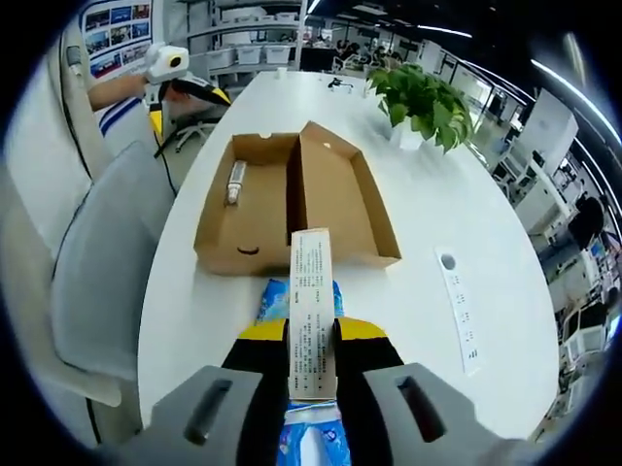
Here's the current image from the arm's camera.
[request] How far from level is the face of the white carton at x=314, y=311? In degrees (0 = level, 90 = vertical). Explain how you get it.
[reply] Normal (right, down, forward): (-0.08, -0.59, -0.81)
Up: (0.10, -0.57, -0.82)
Result: 10 deg
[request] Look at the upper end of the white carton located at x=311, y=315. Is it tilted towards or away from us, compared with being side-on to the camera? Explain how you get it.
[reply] Ends: upper x=310, y=228; lower x=312, y=400
Axis, lower to upper (right, down, forward): (-0.01, -0.81, 0.59)
Result: Away from us
